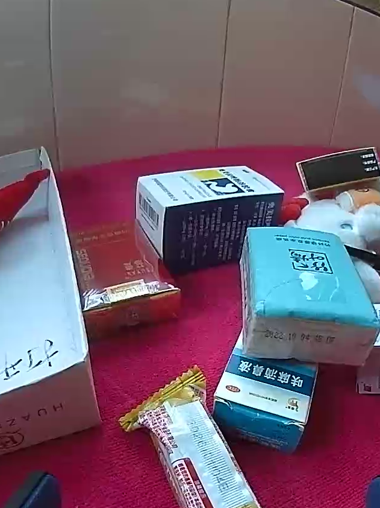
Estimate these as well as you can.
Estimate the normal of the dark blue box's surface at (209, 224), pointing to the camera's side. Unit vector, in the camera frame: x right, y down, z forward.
[0.41, 0.49, -0.77]
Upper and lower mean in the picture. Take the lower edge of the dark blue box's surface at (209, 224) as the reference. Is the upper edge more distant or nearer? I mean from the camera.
Nearer.
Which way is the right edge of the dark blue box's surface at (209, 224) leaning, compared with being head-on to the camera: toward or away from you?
Away.
